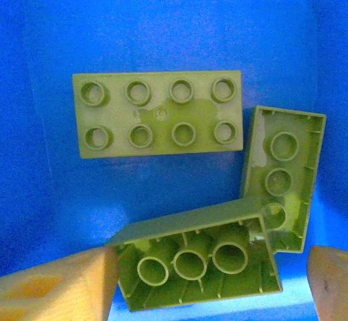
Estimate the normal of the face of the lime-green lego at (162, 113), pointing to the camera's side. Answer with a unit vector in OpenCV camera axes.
x=-0.05, y=0.14, z=-0.99
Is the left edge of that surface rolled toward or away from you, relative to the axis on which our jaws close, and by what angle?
5° toward me.
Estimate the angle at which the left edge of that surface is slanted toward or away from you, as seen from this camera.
5° away from me.
